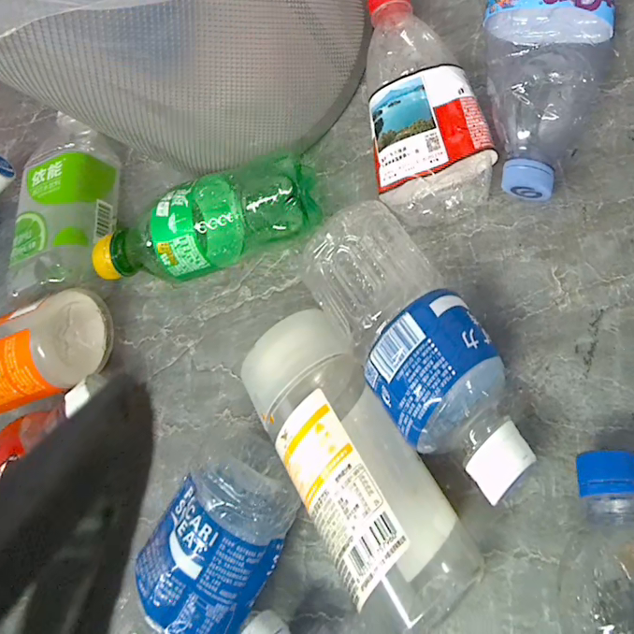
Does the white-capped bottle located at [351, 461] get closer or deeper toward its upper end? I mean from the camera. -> Deeper.
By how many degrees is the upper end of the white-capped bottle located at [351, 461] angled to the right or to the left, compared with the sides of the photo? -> 29° to the left.
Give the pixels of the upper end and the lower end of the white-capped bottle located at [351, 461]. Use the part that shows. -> [276, 324] and [439, 622]
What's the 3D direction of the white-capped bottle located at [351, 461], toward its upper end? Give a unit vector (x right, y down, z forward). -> [-0.51, -0.73, 0.45]
